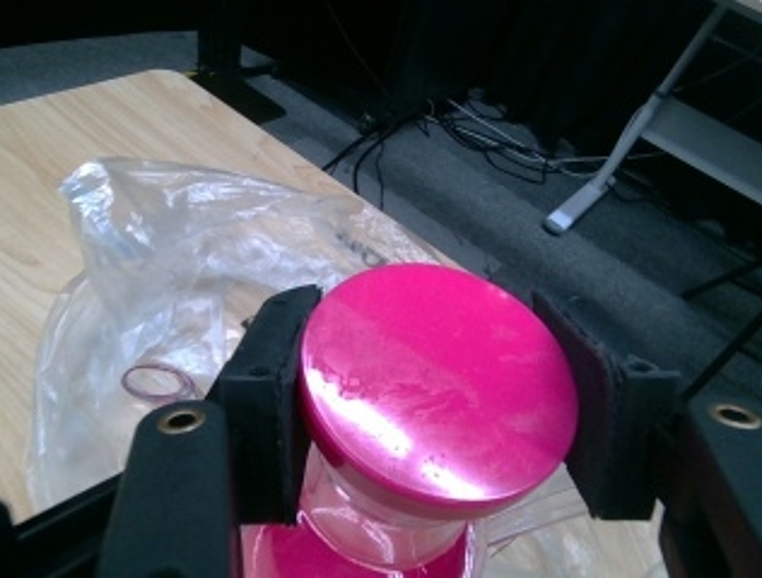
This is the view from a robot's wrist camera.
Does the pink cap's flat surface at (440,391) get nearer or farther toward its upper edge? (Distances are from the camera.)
Farther.
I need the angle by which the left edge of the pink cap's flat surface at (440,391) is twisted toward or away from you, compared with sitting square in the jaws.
7° toward.
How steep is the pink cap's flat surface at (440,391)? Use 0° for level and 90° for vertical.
8°.
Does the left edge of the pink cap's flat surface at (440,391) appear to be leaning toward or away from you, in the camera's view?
Toward.
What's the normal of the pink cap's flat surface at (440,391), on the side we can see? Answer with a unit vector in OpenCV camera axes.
[0.14, -0.65, -0.75]
